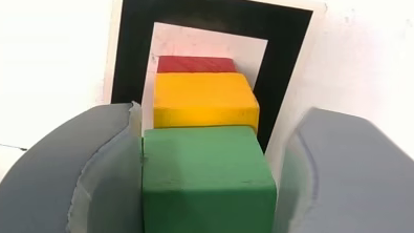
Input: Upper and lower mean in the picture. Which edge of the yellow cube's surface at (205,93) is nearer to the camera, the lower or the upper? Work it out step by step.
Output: Normal (right, down, forward): (0.06, -0.91, -0.42)
Result: the lower edge
